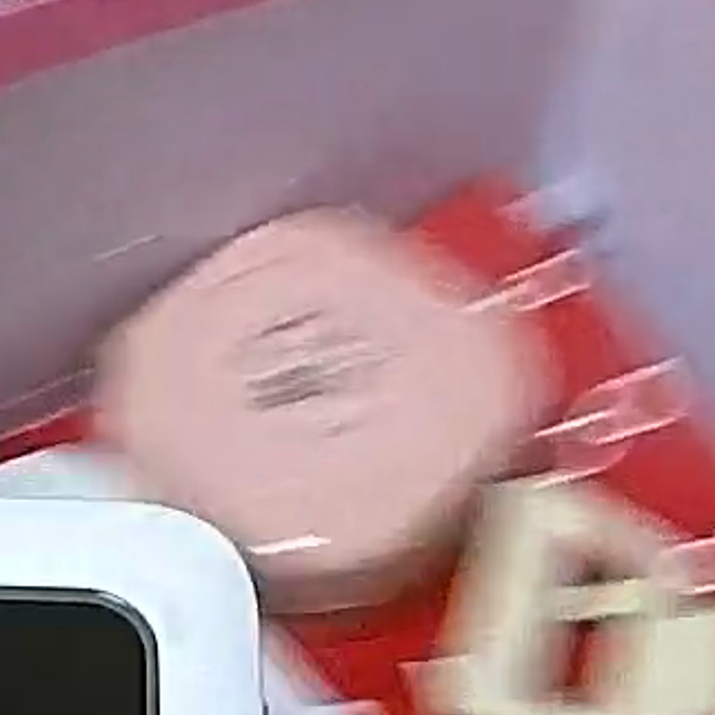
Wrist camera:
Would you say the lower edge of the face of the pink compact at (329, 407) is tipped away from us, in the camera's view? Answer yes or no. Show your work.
Normal (right, down, forward): x=0.05, y=-0.63, z=-0.78
Result: No.
